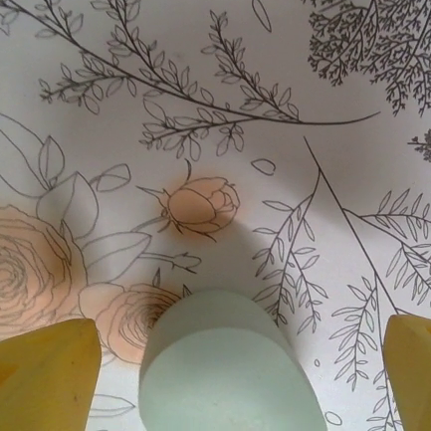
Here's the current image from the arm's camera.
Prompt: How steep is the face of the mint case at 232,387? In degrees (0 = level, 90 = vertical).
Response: 4 degrees

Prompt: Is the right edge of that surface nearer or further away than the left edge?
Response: further away

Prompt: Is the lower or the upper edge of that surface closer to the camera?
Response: upper

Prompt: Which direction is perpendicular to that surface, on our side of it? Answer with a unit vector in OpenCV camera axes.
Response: [0.09, 0.22, -0.97]

